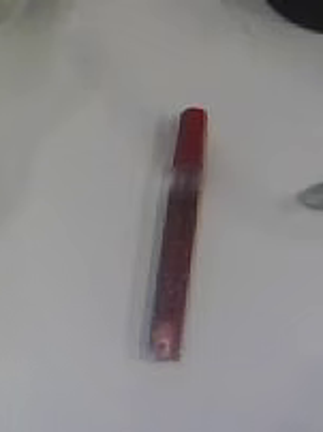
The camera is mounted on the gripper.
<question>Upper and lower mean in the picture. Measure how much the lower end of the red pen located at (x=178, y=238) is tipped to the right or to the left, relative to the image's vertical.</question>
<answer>left by 7°</answer>
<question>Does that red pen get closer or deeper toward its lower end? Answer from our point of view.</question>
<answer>closer</answer>
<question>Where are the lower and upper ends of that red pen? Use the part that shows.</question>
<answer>(x=163, y=361) and (x=195, y=107)</answer>
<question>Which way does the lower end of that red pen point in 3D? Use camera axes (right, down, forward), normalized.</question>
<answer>x=-0.07, y=0.84, z=-0.54</answer>
